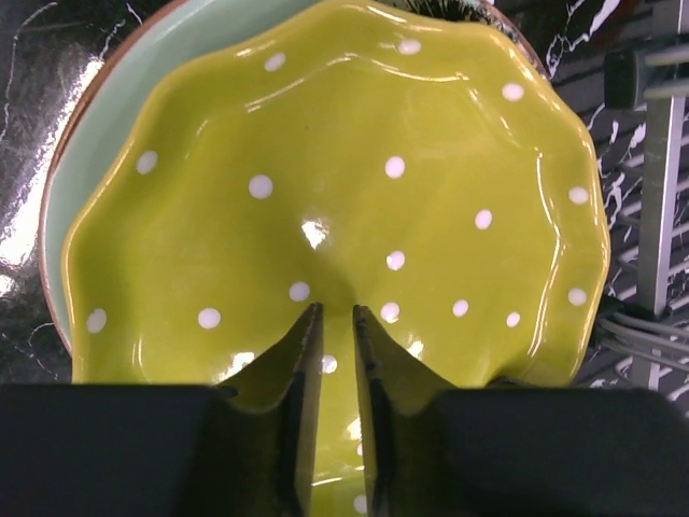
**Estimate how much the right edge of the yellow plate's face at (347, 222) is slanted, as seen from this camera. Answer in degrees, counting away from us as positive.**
18

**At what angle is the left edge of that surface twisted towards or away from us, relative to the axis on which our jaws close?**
Towards by 17°

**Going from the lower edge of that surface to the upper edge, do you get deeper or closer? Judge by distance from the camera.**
Closer

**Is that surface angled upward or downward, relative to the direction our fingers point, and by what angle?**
Up by 31°

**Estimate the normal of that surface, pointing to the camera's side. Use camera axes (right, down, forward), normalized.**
[0.29, 0.31, -0.91]

